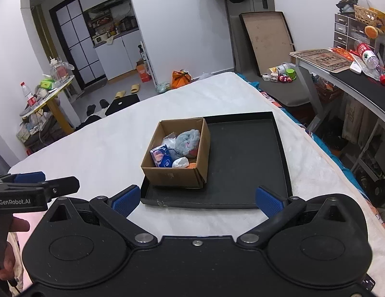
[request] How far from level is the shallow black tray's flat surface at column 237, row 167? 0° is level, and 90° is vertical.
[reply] 2°
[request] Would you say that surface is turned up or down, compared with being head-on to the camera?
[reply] up
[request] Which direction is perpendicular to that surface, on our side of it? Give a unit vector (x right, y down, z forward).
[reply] (-0.20, -0.66, -0.72)
